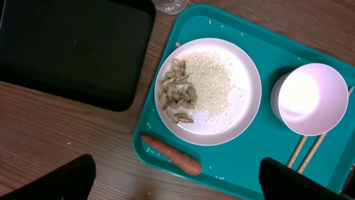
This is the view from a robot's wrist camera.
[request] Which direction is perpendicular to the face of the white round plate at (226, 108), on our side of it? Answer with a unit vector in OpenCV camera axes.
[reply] (0.06, 0.12, -0.99)
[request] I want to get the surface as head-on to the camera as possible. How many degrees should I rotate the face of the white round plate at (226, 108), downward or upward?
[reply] Turn it 10° up
